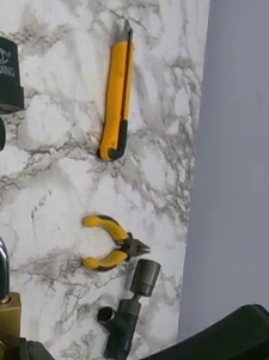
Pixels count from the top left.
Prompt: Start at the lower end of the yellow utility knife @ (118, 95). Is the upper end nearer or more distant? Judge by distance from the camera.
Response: More distant

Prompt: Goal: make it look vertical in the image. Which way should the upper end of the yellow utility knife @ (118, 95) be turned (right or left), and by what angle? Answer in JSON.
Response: {"turn": "left", "degrees": 6}

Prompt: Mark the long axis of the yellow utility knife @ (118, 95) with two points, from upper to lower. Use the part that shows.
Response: (126, 22) and (111, 161)

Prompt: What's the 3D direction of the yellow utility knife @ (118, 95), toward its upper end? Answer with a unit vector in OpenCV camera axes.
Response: [0.07, -0.97, 0.25]

